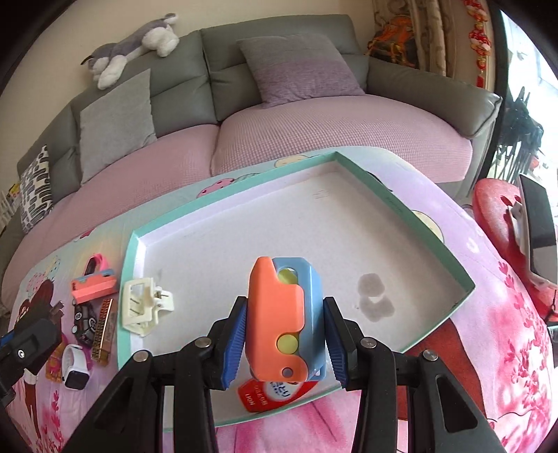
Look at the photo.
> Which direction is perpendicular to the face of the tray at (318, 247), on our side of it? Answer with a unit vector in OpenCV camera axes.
(-0.18, -0.69, -0.70)
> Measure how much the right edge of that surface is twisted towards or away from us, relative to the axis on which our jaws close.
10° towards us
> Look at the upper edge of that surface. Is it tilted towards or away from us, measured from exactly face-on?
Away from us
